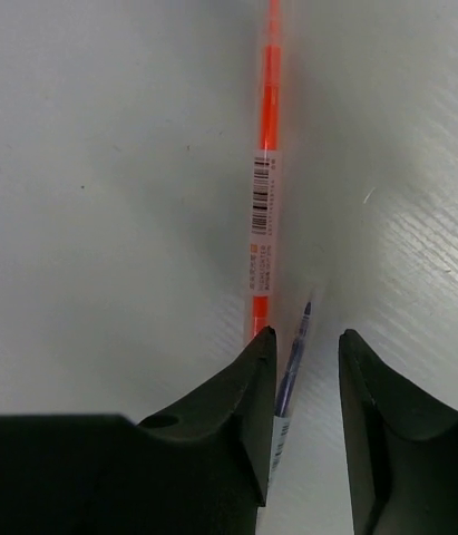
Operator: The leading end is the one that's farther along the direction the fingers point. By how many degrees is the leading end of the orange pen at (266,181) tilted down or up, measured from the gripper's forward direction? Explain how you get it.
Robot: Ends: upper (275,0); lower (258,340)
Axis, lower to upper (right, down, forward): x=0.02, y=-0.95, z=-0.30
Fingers: x=0.12, y=-0.75, z=0.65
Result: Up by 58°
